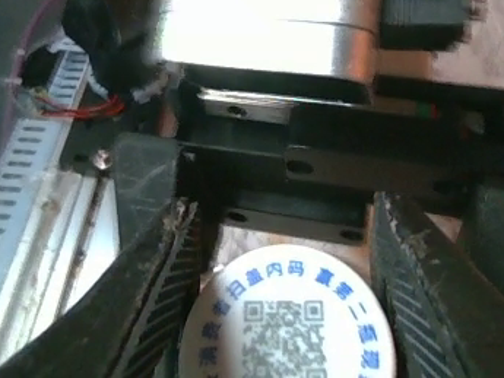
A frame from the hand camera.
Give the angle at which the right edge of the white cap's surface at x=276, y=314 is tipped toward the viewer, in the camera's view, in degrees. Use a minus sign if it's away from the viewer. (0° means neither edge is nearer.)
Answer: 2
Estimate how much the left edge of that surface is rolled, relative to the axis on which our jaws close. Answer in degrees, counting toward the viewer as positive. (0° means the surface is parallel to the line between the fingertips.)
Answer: -1
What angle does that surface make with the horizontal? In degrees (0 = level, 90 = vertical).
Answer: 18 deg
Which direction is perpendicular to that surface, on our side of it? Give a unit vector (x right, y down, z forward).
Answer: [-0.08, -0.23, -0.97]
